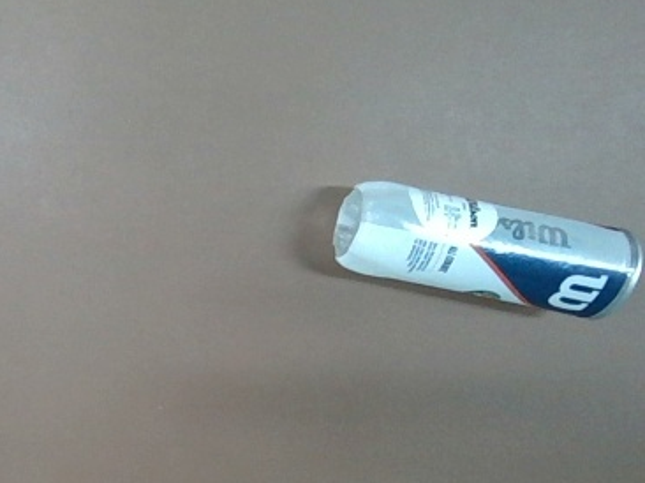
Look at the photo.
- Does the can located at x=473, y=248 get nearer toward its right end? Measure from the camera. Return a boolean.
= False
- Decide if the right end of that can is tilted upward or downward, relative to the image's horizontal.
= Down
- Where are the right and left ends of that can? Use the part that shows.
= x=635, y=285 and x=337, y=217
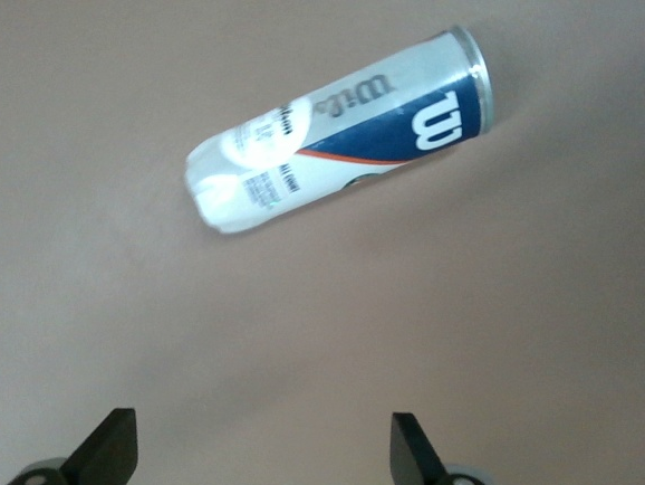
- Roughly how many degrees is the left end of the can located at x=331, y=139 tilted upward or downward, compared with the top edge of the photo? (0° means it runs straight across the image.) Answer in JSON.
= {"direction": "down", "degrees": 26}
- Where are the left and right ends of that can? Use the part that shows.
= x=197, y=205 and x=486, y=65
